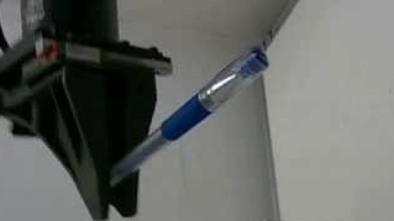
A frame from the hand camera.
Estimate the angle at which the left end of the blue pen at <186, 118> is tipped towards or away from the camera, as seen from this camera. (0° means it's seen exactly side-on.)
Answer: Away by 46°
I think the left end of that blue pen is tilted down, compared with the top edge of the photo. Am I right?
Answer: Yes
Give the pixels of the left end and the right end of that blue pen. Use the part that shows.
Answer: <108, 182> and <265, 53>
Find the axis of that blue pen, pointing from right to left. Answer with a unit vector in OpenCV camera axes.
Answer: (-0.57, 0.46, 0.68)
